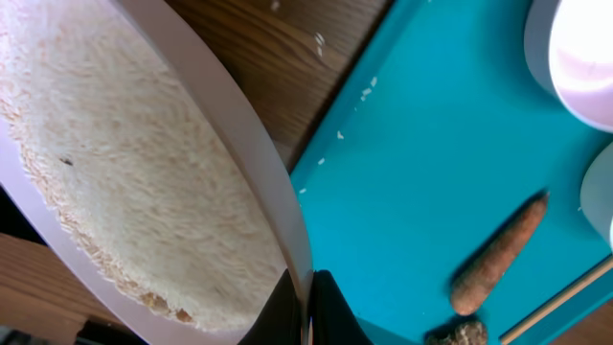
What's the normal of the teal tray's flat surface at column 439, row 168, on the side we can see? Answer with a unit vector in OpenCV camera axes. x=-0.05, y=0.42, z=-0.91
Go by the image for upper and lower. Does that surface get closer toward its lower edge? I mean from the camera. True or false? False.
